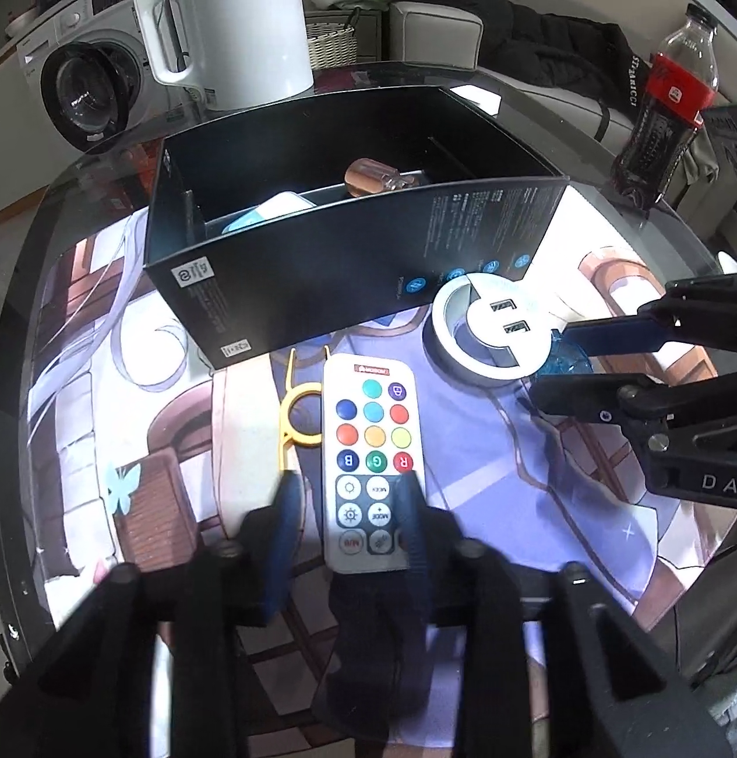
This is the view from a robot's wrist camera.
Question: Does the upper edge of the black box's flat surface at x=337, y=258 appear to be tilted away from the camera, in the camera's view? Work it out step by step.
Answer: Normal (right, down, forward): (0.35, 0.85, -0.40)
Result: no

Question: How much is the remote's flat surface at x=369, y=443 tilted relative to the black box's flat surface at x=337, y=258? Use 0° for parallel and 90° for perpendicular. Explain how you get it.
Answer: Normal (right, down, forward): (0.24, -0.43, -0.87)
Other normal: (0.35, 0.85, -0.40)
Result: 86°

